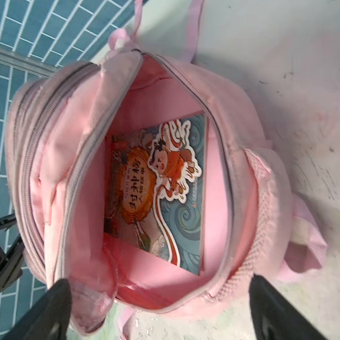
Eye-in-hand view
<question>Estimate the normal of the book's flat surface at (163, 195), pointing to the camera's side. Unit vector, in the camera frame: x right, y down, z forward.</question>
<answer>x=-0.69, y=-0.06, z=-0.72</answer>
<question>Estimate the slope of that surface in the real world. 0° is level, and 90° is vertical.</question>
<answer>3 degrees</answer>
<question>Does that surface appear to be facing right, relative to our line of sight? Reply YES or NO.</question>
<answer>NO</answer>
